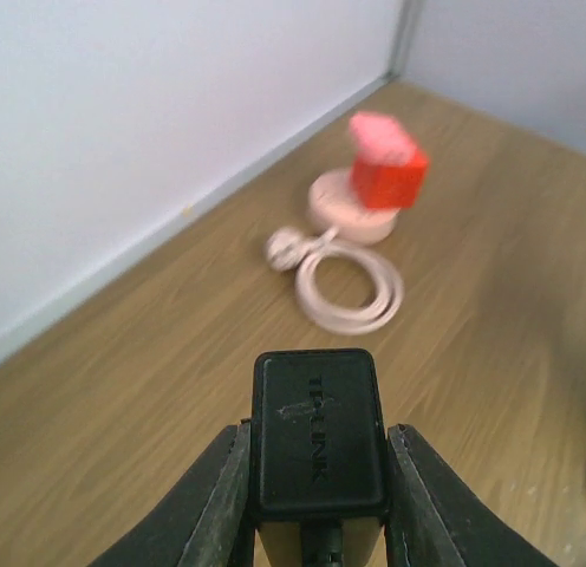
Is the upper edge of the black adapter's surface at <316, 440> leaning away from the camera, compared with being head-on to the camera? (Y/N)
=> Y
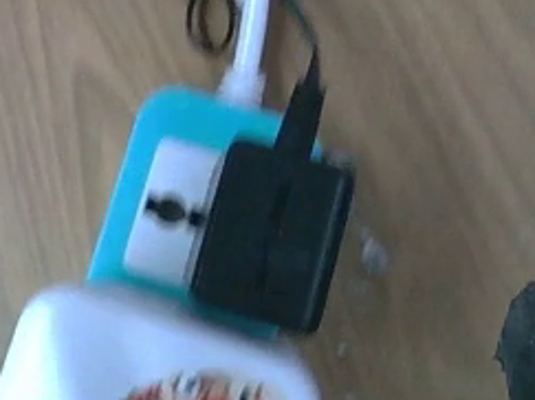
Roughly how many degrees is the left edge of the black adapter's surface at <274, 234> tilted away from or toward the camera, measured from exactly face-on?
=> 2 deg toward the camera
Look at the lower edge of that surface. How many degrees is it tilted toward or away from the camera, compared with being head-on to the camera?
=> 3 deg away from the camera
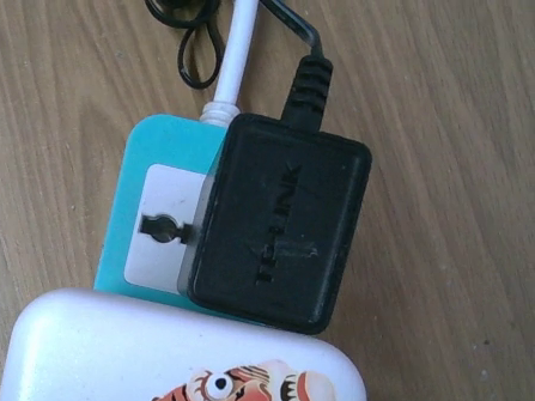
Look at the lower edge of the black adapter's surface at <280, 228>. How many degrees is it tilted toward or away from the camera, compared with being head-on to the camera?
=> 7 deg toward the camera
